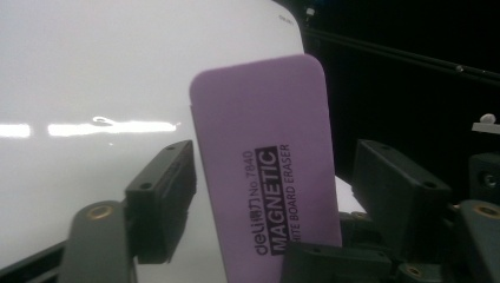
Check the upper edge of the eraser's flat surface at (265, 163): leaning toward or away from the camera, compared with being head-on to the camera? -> Toward.
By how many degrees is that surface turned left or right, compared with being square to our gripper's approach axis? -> Right by 4°.
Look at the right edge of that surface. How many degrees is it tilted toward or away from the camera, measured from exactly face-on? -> Away by 7°.
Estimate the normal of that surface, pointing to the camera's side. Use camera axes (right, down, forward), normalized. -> (0.06, 0.17, -0.98)
